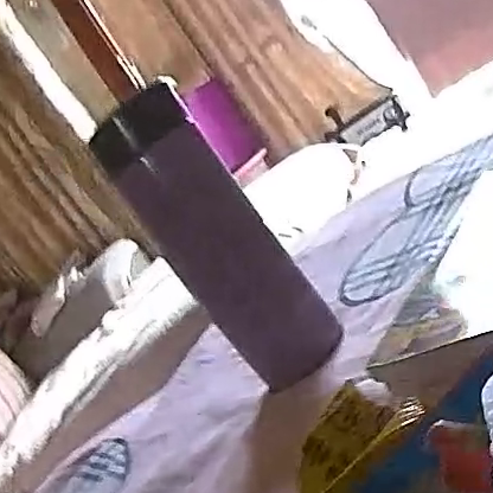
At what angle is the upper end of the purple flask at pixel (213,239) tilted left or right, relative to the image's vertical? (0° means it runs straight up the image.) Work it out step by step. Ends: upper (124,102); lower (312,372)
Result: 35 degrees left.
